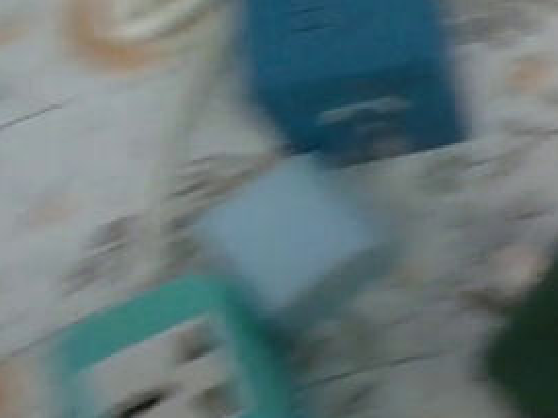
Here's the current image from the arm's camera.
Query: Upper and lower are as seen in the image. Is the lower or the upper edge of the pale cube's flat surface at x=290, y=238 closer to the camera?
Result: The lower edge
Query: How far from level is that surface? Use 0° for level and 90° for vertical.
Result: 2 deg
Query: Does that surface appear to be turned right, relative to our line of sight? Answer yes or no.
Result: No
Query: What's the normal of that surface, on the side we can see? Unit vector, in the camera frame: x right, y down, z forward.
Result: x=-0.36, y=-0.35, z=-0.87
